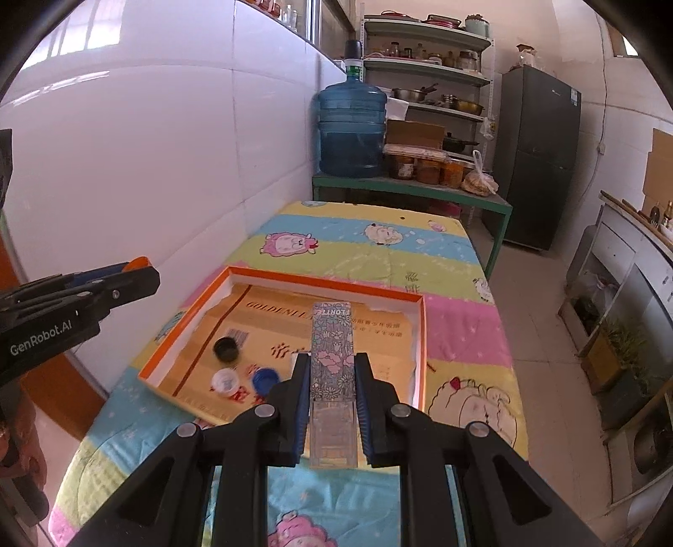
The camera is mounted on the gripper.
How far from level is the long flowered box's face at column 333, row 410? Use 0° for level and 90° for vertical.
18 degrees.
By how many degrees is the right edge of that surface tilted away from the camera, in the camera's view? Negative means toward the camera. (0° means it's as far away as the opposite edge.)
-2
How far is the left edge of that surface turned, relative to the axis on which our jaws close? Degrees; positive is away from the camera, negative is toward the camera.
2
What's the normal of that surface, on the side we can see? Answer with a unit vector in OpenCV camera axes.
(-0.02, -0.61, -0.80)
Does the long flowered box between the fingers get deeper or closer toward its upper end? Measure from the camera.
Deeper.
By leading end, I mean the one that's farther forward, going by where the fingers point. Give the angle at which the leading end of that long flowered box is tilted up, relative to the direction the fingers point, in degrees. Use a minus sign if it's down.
42
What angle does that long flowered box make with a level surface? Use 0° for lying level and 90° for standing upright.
17 degrees.
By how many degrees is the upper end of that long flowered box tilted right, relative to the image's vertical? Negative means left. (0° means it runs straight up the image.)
-1
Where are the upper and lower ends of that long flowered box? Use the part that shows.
column 331, row 301 and column 333, row 469
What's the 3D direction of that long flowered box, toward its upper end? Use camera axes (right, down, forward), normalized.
(-0.02, -0.79, 0.62)
